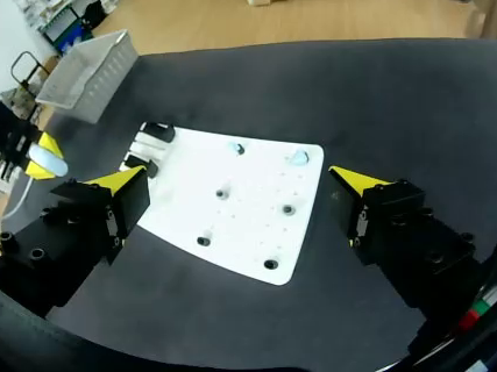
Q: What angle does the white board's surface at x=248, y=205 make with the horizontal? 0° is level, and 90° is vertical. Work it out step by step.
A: Normal (right, down, forward): (-0.35, -0.31, -0.89)
Up: (-0.35, -0.32, -0.88)
Result: 1 degree
